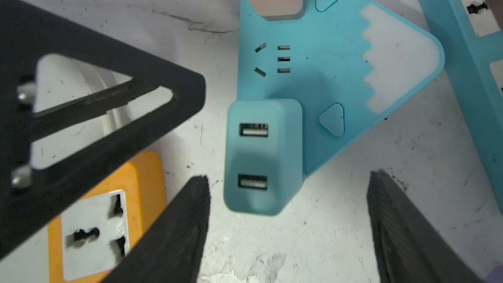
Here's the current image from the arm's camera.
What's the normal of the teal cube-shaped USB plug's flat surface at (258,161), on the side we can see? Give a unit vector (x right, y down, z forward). (-0.28, 0.12, -0.95)
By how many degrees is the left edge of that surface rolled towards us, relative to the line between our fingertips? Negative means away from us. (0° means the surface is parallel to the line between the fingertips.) -10
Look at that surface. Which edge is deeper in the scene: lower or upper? Lower
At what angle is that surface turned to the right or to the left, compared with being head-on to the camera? Left by 15 degrees
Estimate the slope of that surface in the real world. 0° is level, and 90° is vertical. 10 degrees
